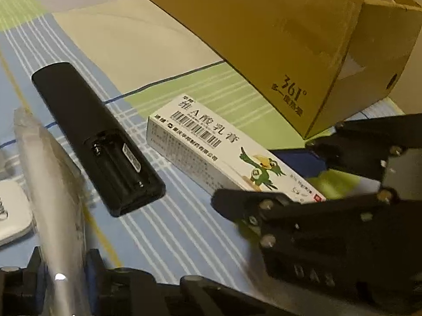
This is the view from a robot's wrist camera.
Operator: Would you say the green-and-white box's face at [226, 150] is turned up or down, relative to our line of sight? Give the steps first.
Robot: Normal (right, down, forward): x=0.20, y=-0.62, z=-0.76
Result: up
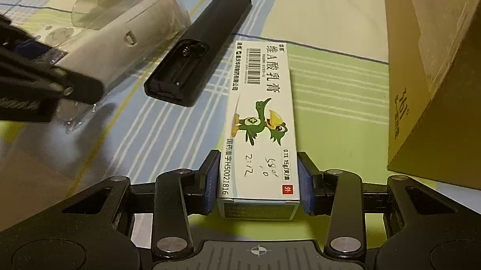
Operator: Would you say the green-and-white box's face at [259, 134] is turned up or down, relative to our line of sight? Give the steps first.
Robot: Normal (right, down, forward): x=-0.03, y=-0.60, z=-0.80
Result: up
